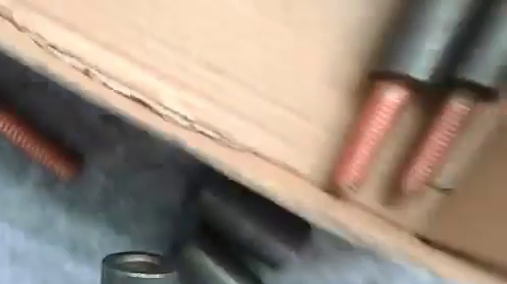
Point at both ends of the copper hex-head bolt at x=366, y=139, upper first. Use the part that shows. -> x=396, y=79 and x=337, y=193
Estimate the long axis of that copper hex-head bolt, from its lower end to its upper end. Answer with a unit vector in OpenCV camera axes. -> (0.40, -0.92, 0.00)
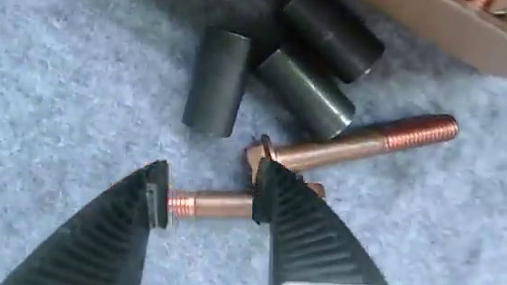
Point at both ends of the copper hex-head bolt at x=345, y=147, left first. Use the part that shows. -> x=247, y=165 and x=458, y=126
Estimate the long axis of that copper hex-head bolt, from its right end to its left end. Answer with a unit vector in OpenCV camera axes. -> (-0.97, 0.19, -0.13)
